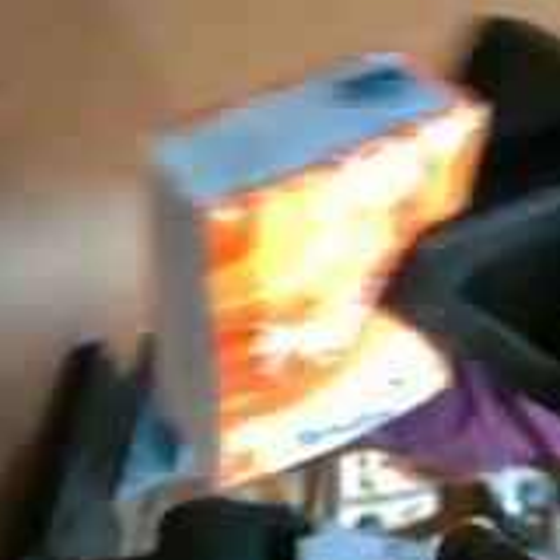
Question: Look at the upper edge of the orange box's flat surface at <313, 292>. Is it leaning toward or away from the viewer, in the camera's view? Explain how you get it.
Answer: Normal (right, down, forward): [0.54, 0.57, -0.62]
Result: toward

